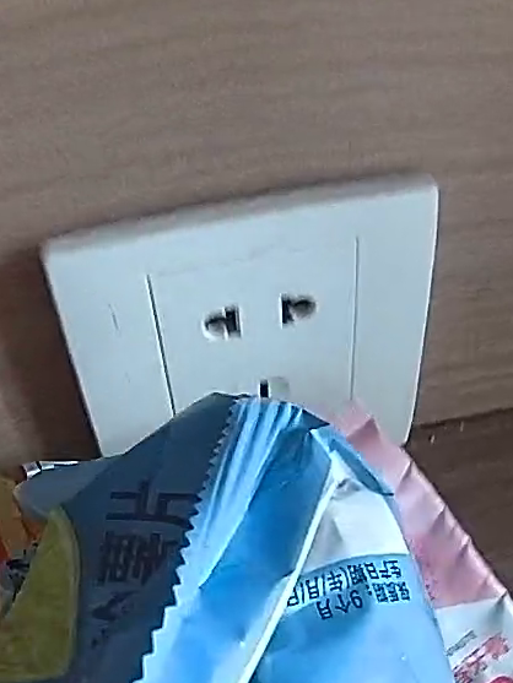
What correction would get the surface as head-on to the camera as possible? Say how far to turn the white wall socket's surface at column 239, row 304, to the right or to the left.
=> turn it 16 degrees left
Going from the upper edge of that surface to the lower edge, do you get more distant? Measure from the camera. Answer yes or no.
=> yes
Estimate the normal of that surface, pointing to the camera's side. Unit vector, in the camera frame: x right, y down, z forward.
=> x=0.25, y=0.55, z=-0.80
